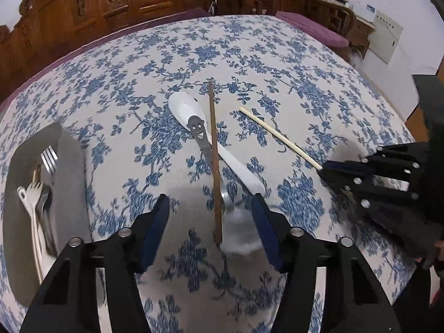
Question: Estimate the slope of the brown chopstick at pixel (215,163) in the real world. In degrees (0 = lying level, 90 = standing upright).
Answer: 0 deg

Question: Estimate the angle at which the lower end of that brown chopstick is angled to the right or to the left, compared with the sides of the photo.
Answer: 3 deg right

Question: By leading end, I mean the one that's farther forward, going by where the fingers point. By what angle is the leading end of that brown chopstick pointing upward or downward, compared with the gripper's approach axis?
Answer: 43 deg up

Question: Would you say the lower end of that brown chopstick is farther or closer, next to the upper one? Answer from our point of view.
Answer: Closer

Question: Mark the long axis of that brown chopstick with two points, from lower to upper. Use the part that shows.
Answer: (219,244) and (210,81)

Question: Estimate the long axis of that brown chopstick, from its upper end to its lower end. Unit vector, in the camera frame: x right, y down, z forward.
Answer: x=0.07, y=0.89, z=-0.46

